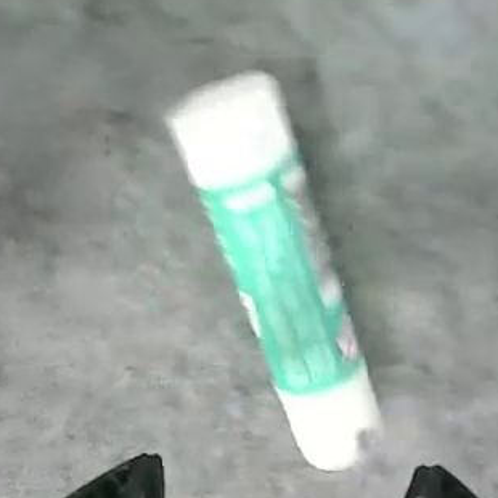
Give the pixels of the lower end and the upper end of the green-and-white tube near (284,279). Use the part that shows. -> (349,467) and (217,80)
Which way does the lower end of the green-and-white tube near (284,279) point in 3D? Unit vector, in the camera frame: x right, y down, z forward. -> [0.32, 0.88, 0.35]
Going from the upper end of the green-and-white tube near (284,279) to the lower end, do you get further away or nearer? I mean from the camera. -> Further away
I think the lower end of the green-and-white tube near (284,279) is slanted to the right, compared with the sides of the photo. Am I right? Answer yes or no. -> Yes
